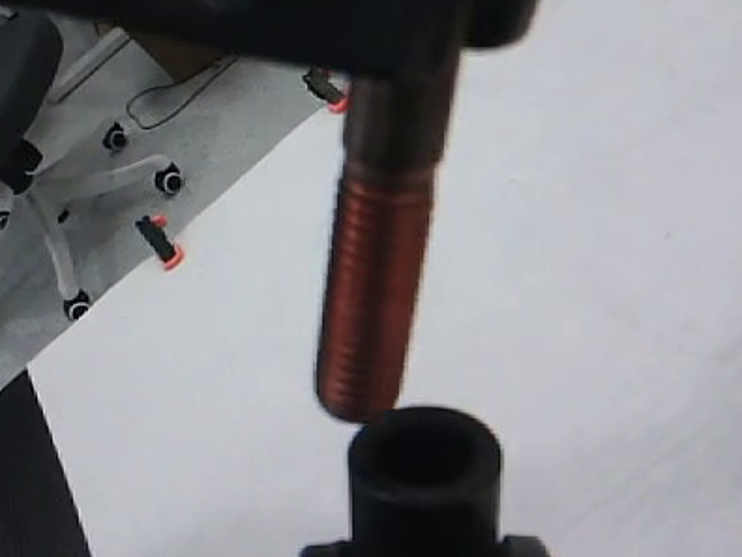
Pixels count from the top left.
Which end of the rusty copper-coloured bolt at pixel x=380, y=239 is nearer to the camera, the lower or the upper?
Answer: the upper end
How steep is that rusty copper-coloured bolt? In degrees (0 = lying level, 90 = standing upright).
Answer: 50 deg
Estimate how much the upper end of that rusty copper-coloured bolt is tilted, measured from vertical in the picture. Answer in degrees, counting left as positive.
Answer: -8
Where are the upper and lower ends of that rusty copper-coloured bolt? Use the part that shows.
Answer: x=406, y=48 and x=355, y=422
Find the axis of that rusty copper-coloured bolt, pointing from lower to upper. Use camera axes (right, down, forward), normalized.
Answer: (0.11, -0.84, -0.54)
